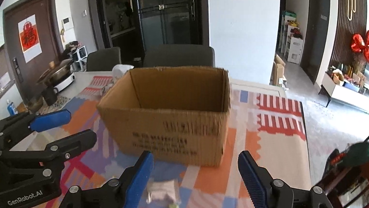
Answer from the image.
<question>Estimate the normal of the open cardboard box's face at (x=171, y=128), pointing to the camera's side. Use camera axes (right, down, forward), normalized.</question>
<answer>[-0.21, 0.62, -0.75]</answer>
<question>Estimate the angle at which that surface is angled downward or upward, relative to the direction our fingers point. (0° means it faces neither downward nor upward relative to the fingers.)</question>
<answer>27 deg downward.</answer>
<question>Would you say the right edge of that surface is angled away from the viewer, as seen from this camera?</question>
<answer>No.</answer>
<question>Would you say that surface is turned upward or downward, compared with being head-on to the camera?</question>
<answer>Downward.</answer>
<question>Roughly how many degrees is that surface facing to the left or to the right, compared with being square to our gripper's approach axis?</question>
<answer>10 deg to the left.</answer>
